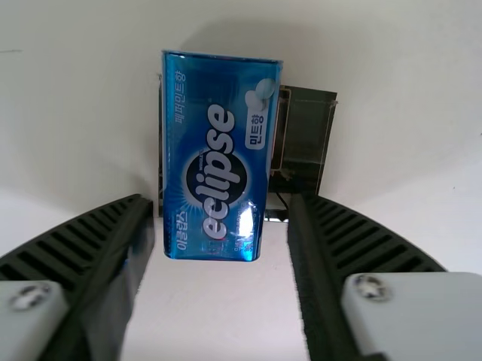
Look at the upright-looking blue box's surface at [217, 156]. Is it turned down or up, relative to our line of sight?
Down.
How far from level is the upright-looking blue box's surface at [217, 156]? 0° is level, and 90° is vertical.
2 degrees.
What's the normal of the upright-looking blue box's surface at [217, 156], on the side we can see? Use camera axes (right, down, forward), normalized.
x=0.04, y=0.35, z=-0.93
